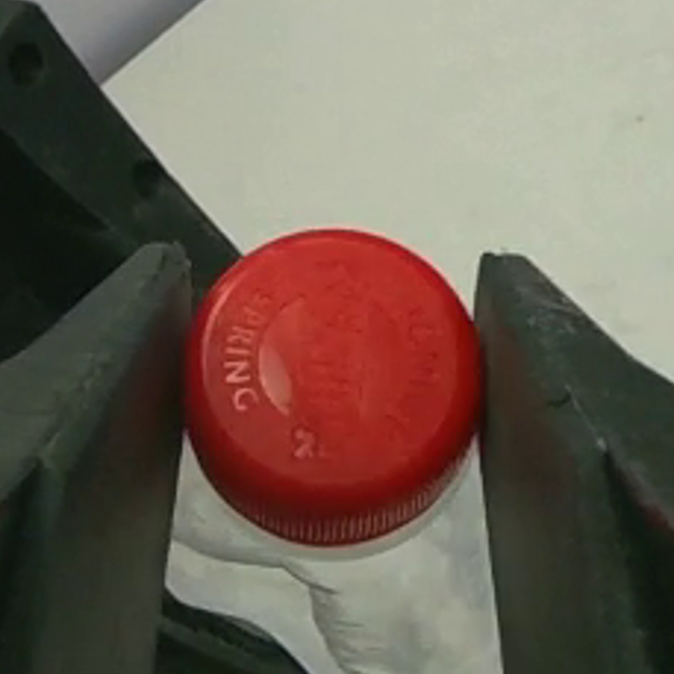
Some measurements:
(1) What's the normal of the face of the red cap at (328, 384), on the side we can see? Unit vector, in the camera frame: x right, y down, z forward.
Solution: x=-0.02, y=-0.38, z=-0.92
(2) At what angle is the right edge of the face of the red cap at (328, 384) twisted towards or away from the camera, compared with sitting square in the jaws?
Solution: 1° towards.
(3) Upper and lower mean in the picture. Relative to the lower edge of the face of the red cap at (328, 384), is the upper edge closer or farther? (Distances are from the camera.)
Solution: Farther.
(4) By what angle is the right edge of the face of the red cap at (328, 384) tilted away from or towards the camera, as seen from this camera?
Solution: 2° towards.
